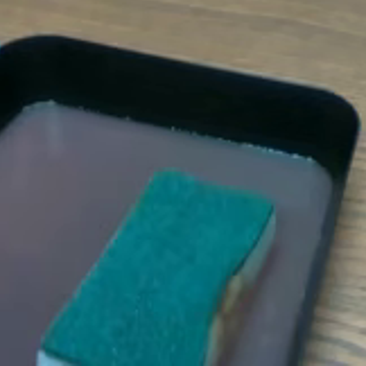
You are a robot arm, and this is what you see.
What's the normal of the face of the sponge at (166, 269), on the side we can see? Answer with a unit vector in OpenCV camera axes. (0.00, -0.74, -0.67)
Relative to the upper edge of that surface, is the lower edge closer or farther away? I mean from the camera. Closer
